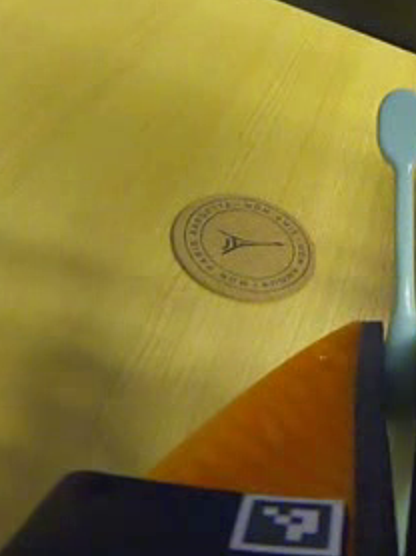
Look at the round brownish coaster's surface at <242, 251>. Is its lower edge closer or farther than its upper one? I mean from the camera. closer
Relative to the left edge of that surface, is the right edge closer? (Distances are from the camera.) no
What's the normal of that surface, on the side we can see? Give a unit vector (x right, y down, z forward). [0.18, -0.54, -0.82]
